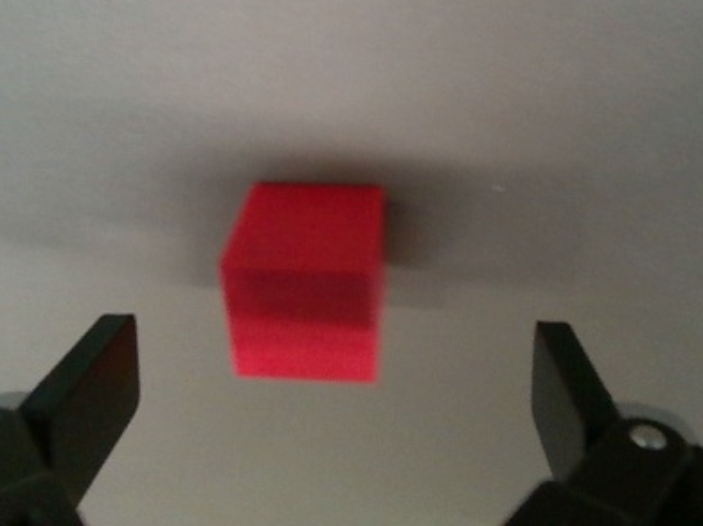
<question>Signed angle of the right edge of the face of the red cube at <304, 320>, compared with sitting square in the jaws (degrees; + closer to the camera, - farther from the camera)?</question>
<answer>3</answer>
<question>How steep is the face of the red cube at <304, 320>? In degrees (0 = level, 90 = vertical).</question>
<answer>7 degrees.</answer>
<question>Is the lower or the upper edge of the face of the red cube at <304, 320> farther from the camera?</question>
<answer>The lower edge.</answer>
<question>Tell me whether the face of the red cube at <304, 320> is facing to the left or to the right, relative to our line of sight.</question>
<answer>To the left.</answer>
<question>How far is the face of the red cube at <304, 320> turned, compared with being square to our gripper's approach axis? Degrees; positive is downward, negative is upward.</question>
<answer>13</answer>
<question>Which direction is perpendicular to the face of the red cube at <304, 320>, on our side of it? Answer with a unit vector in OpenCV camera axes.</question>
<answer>(-0.09, 0.51, -0.86)</answer>
